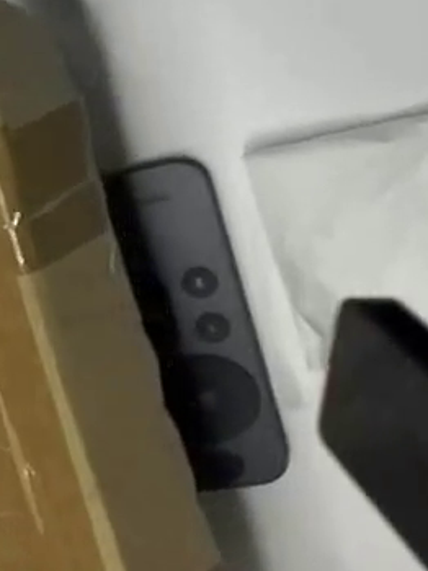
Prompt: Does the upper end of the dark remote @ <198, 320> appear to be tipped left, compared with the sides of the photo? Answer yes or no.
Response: Yes.

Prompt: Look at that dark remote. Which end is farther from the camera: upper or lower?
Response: The lower end.

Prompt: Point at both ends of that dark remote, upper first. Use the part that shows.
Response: <149, 162> and <250, 486>

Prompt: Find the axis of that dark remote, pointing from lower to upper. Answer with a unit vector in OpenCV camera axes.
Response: [-0.25, -0.90, -0.37]

